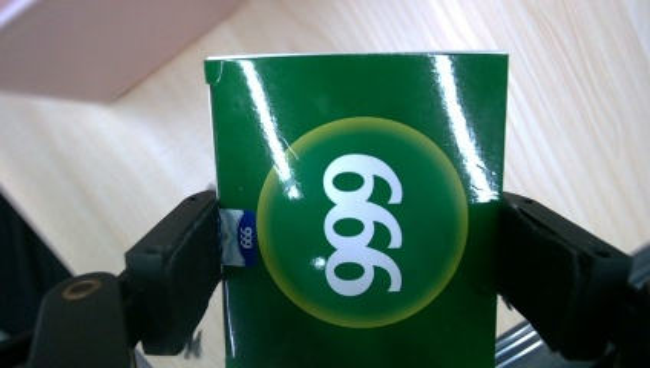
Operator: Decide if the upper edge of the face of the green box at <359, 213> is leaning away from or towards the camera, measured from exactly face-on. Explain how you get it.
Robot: Normal (right, down, forward): [-0.04, 0.13, -0.99]
Result: Towards.
